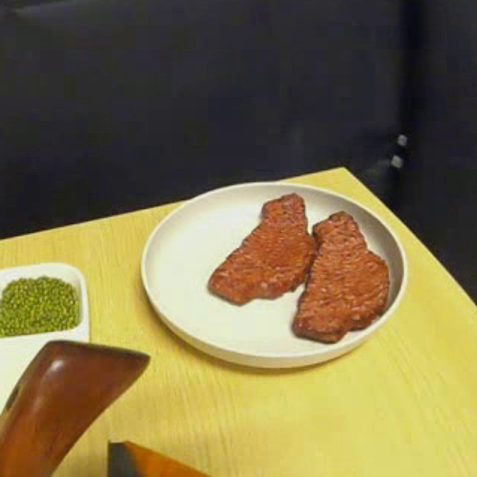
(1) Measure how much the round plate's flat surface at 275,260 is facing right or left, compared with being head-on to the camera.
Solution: 5 degrees left
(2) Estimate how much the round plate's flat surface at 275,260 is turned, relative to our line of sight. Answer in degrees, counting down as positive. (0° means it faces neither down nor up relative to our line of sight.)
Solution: -43
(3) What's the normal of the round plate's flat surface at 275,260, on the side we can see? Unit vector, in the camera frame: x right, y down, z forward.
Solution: x=-0.12, y=-0.72, z=-0.68
